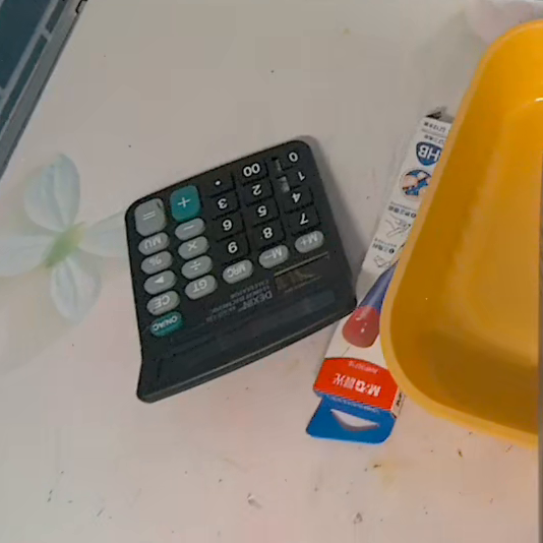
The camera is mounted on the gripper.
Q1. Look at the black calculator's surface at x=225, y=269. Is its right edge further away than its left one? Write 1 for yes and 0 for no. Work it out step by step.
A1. Normal (right, down, forward): [-0.36, -0.50, -0.79]
Result: 0

